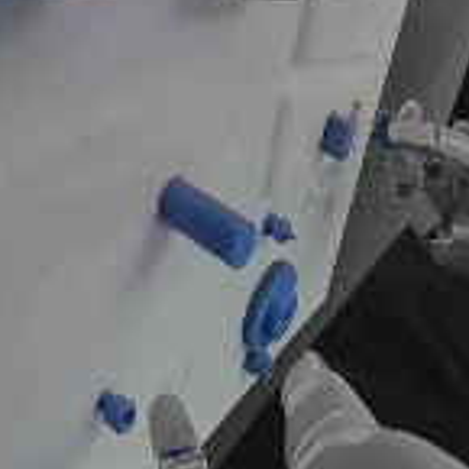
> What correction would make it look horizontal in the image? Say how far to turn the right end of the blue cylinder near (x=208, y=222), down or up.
turn it 34° up
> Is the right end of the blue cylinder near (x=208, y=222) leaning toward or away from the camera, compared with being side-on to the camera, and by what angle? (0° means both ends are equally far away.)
33° toward the camera
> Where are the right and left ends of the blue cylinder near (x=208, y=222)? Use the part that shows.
(x=252, y=253) and (x=163, y=193)
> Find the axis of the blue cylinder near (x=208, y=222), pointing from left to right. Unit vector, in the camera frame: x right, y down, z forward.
[0.77, 0.42, -0.49]
